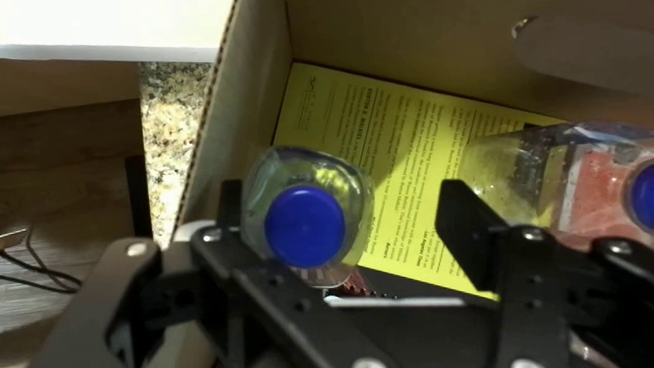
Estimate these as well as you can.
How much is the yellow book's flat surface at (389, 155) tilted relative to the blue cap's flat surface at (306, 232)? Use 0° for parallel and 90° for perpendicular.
7°.
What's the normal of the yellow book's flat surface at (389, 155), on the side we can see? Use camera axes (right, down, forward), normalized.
x=0.05, y=0.02, z=-1.00
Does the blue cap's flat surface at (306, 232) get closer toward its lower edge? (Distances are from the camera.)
Nope.
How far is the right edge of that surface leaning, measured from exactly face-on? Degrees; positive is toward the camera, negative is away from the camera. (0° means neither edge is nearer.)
-3
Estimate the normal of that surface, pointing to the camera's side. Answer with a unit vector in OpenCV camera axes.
x=0.10, y=0.13, z=-0.99
